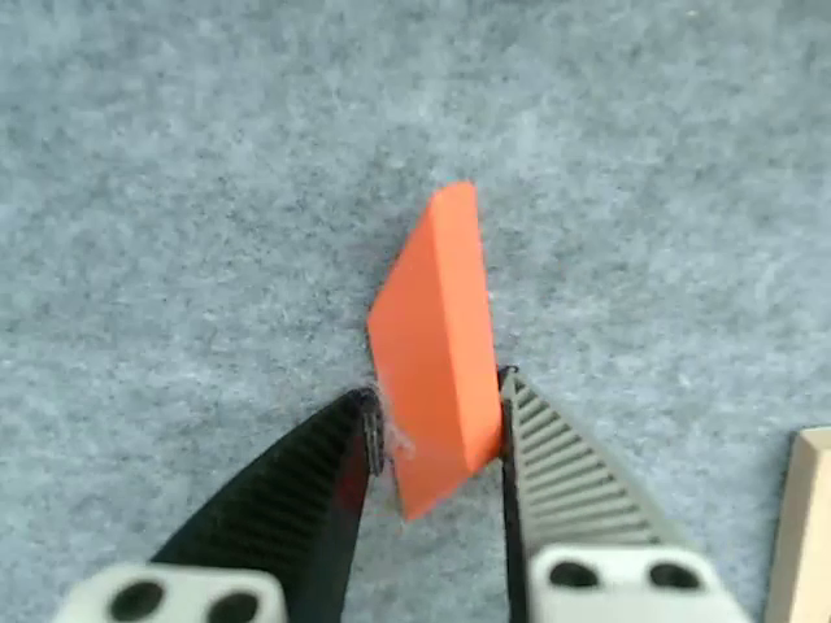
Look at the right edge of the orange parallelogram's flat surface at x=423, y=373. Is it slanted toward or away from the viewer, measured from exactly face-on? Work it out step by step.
Normal (right, down, forward): x=-0.71, y=0.36, z=-0.60
Result: toward
